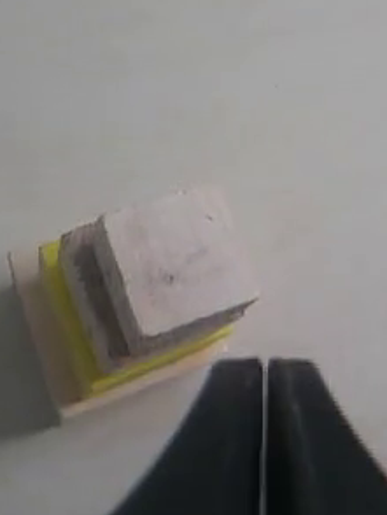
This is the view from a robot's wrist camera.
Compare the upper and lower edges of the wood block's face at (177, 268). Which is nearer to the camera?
Lower
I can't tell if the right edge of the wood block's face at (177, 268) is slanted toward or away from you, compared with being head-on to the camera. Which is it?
Away
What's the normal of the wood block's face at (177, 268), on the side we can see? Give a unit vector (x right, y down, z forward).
(0.17, -0.24, -0.96)
